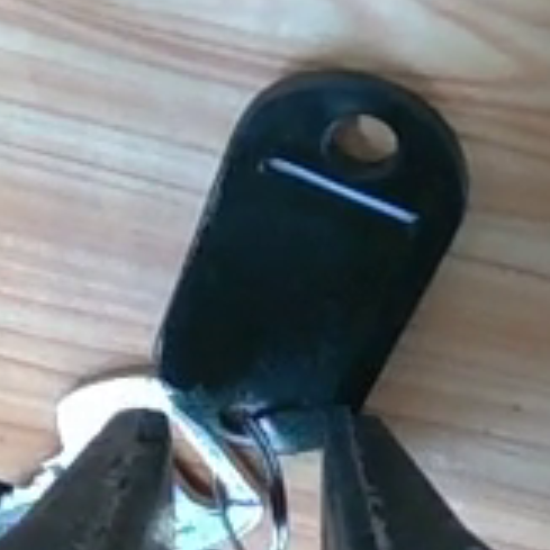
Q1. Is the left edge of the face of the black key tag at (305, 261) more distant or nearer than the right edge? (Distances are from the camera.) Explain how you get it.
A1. Normal (right, down, forward): x=-0.37, y=0.51, z=-0.78
Result: more distant

